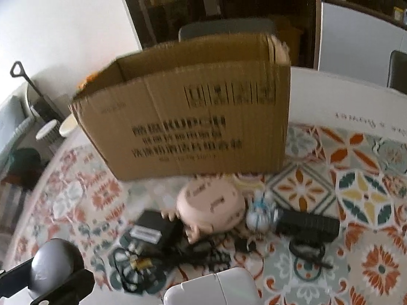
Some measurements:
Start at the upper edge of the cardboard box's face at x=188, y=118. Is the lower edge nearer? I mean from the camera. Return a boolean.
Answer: false
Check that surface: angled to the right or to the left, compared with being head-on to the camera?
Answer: left
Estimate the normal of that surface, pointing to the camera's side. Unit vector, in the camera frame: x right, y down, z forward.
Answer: [-0.13, 0.68, -0.72]
